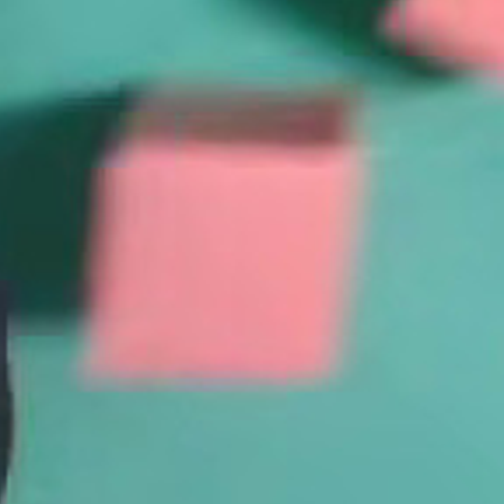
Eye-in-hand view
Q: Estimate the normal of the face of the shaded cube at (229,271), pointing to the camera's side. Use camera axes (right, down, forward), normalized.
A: x=-0.07, y=0.36, z=-0.93
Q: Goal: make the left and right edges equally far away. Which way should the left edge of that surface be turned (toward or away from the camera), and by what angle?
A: turn it 5° toward the camera
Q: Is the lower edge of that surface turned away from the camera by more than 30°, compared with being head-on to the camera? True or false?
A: false
